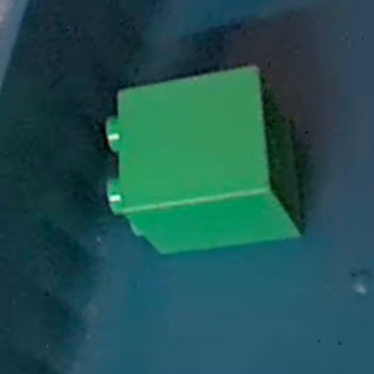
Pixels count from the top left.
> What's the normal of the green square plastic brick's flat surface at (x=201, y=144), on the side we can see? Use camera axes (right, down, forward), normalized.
[-0.32, -0.32, -0.89]
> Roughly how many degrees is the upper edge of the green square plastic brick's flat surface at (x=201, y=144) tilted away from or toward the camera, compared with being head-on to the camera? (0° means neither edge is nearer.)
Away by 21°.
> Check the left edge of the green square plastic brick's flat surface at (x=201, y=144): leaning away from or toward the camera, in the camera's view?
Away.
